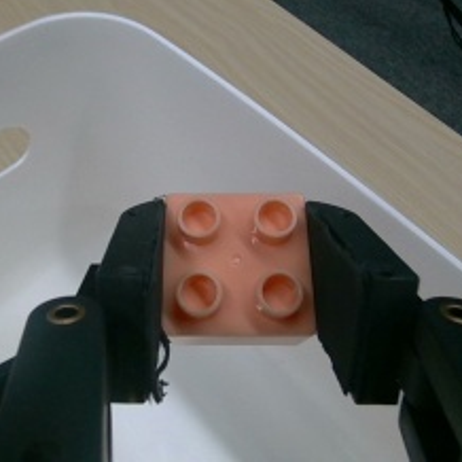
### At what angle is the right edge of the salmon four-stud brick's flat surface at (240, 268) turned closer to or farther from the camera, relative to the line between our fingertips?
2 degrees closer to the camera

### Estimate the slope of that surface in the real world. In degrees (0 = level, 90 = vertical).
6 degrees

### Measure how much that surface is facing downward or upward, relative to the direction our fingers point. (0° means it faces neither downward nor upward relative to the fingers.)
43 degrees upward

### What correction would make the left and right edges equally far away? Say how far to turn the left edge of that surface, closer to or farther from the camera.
turn it 4 degrees farther from the camera

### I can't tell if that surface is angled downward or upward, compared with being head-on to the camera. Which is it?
upward

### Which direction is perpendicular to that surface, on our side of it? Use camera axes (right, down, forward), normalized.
[0.04, -0.38, -0.92]

